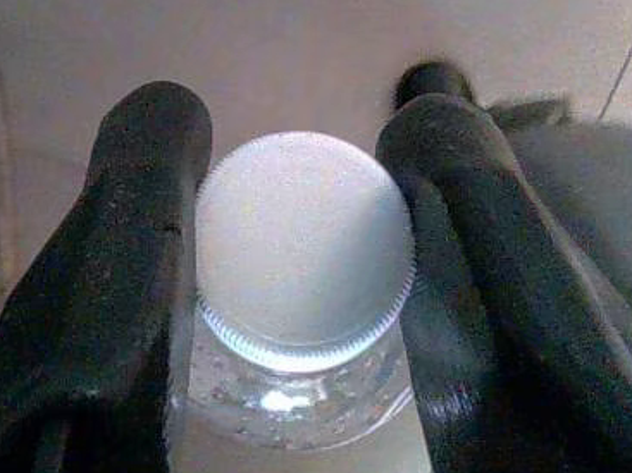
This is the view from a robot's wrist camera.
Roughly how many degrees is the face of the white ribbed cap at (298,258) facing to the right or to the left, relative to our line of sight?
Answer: 4 degrees right
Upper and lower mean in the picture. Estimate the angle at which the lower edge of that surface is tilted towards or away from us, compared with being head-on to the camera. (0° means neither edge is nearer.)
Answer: 6 degrees away
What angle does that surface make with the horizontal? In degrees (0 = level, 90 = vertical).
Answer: 17 degrees
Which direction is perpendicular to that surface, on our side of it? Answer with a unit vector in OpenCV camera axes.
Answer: (0.09, 0.07, -0.99)
